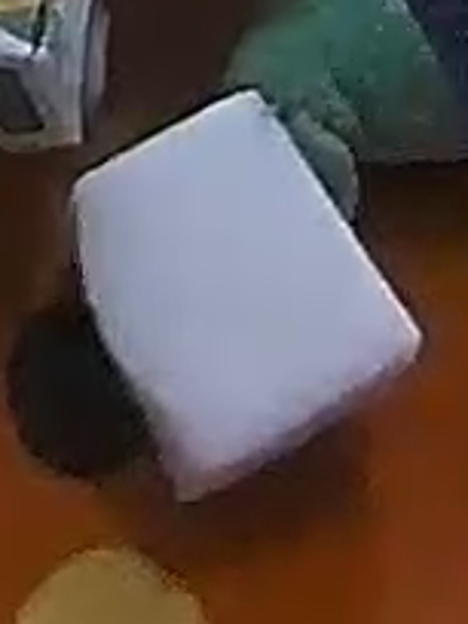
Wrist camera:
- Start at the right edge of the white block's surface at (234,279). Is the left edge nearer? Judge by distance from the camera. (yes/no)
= yes
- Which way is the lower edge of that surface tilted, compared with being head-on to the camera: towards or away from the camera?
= towards
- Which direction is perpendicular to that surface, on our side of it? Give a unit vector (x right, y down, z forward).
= [0.15, -0.32, -0.94]
